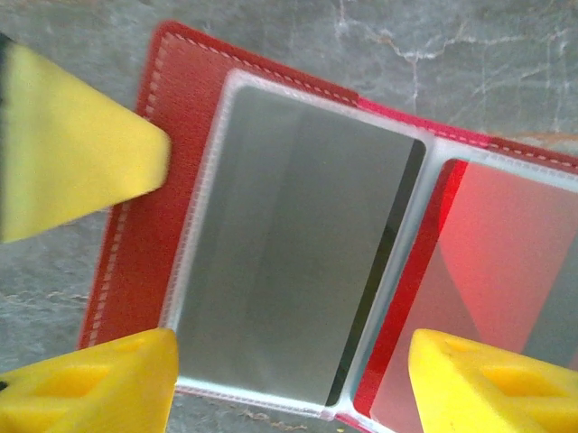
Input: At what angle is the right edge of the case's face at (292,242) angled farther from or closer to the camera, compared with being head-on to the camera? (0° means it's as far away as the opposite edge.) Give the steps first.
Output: Normal (right, down, forward): [-0.01, 0.17, -0.98]
Result: 0 degrees
